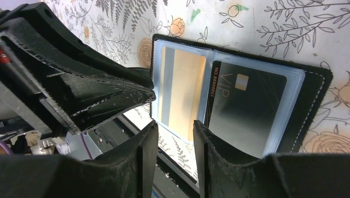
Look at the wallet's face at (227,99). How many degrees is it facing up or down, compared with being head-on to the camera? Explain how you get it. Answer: Normal (right, down, forward): (-0.68, 0.23, -0.69)
Result: down by 15 deg
